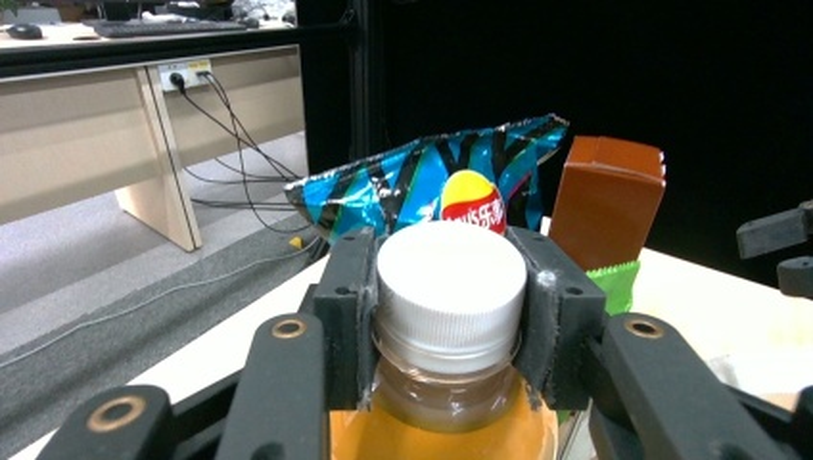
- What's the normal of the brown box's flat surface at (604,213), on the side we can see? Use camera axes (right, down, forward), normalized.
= (-0.45, 0.48, -0.75)
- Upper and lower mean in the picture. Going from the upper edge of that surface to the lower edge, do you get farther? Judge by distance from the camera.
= yes
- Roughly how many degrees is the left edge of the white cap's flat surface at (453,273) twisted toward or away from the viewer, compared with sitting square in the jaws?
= 2 deg toward the viewer
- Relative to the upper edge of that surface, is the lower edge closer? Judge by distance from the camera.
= yes
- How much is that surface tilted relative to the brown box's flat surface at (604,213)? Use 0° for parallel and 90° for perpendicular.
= 89 deg
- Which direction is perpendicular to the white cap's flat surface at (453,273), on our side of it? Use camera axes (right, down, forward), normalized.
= (0.03, -0.85, -0.53)
